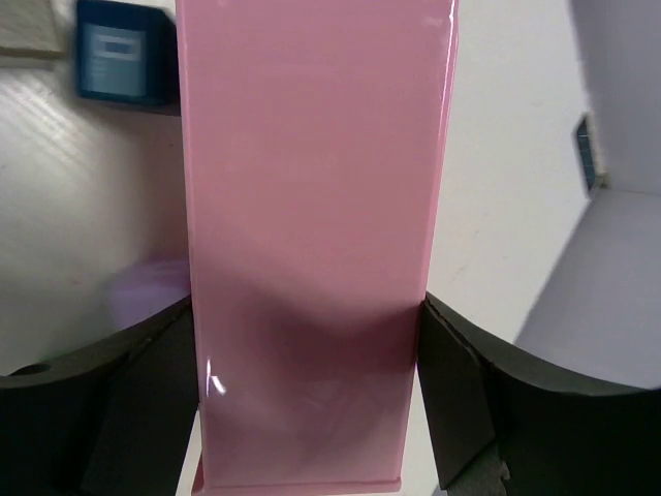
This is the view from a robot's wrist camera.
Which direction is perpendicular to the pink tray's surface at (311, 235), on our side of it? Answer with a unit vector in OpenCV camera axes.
[0.12, 0.29, -0.95]
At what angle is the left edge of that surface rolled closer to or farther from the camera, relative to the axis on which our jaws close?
7° closer
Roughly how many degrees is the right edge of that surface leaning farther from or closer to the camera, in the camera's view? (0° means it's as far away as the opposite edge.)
4° farther
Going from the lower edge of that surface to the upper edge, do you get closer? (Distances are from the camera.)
Yes
